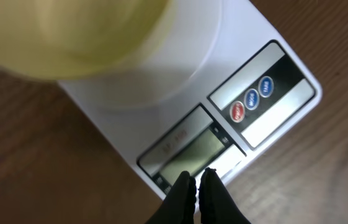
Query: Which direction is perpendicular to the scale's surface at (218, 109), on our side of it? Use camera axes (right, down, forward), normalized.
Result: x=-0.10, y=0.06, z=-0.99
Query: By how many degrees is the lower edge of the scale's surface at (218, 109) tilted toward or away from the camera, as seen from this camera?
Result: 3 degrees away from the camera.
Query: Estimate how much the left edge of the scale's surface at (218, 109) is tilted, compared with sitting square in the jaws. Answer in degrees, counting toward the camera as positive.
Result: 2
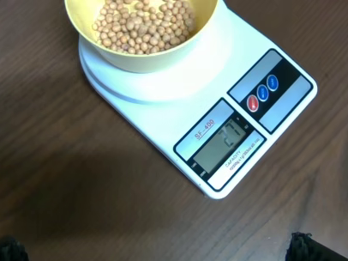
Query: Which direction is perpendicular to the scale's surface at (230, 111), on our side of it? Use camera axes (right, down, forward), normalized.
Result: x=0.13, y=-0.30, z=-0.94
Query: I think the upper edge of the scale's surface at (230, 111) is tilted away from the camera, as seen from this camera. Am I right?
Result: Yes.
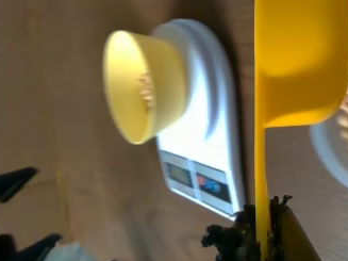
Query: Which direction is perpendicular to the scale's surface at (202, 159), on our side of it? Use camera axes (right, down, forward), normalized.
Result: x=-0.84, y=0.31, z=-0.45
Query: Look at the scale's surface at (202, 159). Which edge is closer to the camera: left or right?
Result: The right edge.
